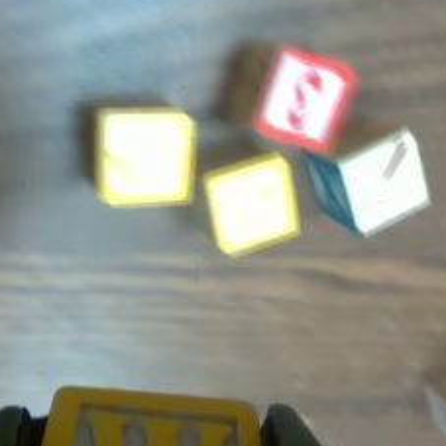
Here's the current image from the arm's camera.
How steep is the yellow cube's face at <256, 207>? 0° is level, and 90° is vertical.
0°.
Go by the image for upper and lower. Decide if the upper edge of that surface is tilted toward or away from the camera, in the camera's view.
Toward.
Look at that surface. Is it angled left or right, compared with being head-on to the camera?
Right.
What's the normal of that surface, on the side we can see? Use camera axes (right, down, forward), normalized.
[0.37, 0.33, -0.87]
